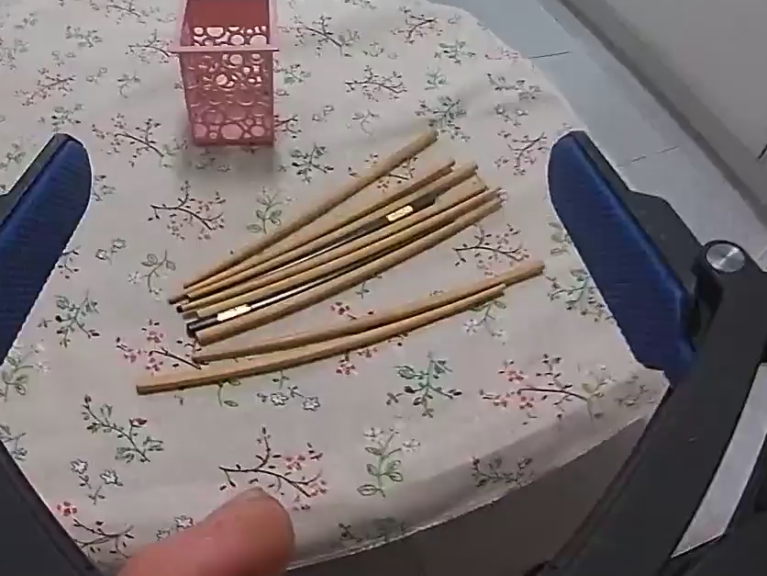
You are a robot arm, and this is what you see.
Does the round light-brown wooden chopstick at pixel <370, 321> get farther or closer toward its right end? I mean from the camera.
Farther.
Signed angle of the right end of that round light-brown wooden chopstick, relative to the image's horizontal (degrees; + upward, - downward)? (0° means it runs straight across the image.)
15
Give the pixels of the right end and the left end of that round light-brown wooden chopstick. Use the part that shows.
<542, 262> and <192, 358>
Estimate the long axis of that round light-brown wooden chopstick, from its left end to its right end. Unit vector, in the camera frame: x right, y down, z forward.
[0.93, -0.26, 0.25]
